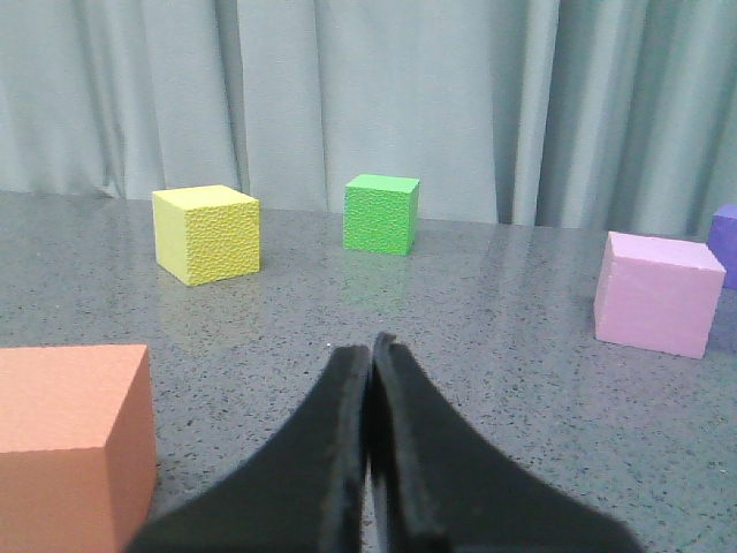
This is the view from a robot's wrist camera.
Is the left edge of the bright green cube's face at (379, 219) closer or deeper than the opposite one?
Deeper.
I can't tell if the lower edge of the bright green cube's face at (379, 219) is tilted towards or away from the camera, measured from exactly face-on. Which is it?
Away.
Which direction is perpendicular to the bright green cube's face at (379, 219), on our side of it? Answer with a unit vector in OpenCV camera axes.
[-0.22, 0.36, -0.91]
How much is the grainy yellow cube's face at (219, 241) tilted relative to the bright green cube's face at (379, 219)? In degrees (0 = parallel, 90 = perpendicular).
52 degrees.
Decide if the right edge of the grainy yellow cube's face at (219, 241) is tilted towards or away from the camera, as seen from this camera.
Away.
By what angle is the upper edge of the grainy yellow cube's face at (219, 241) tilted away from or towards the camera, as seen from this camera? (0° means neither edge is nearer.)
Towards by 17 degrees.
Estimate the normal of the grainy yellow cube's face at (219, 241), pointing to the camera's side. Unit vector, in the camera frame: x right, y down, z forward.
[0.63, 0.31, -0.71]
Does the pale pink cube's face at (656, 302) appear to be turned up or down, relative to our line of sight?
Down.
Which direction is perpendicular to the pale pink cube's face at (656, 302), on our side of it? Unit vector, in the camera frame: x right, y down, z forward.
[-0.35, 0.32, -0.88]
